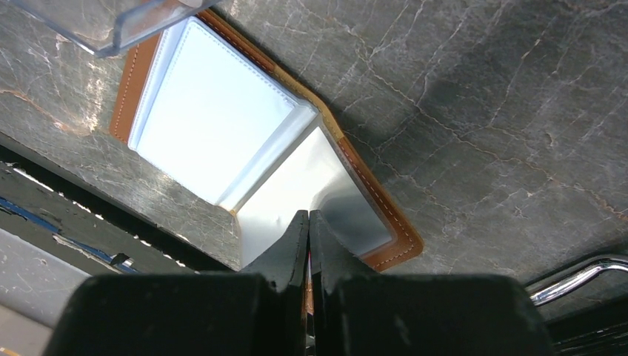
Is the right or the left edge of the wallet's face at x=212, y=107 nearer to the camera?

right

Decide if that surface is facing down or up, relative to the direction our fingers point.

up

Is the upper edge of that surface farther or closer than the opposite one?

closer

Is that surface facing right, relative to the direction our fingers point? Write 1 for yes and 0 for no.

0

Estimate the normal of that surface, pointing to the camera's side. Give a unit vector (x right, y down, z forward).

[-0.29, 0.59, -0.75]

